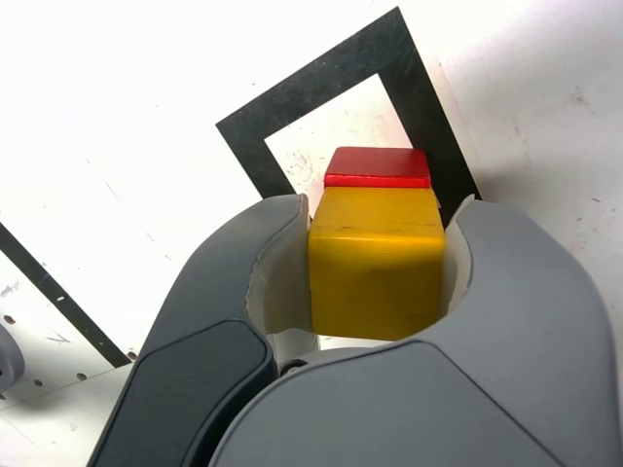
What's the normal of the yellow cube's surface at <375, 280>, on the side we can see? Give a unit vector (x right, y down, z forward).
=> (-0.17, 0.47, -0.87)
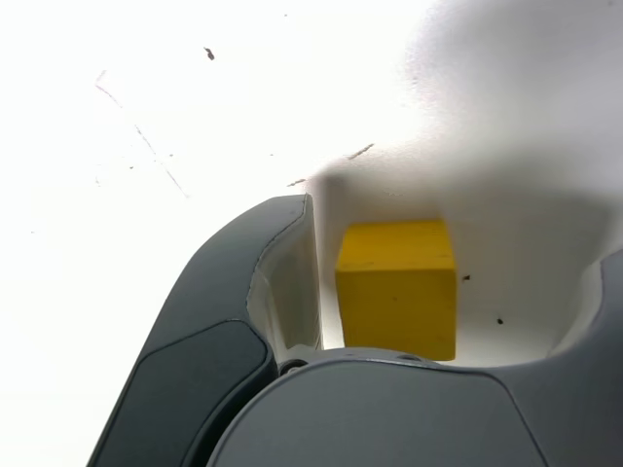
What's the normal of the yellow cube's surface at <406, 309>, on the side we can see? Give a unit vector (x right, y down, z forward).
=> (-0.12, 0.38, -0.92)
